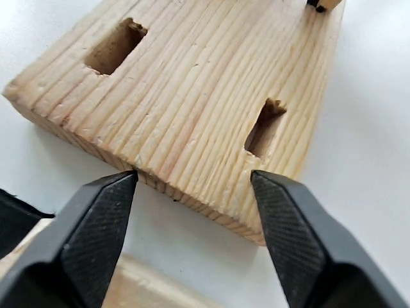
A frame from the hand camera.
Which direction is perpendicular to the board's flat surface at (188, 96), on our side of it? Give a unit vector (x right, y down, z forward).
(0.25, -0.33, -0.91)
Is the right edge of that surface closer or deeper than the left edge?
Deeper.
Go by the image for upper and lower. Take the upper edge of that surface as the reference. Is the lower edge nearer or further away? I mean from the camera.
Nearer.
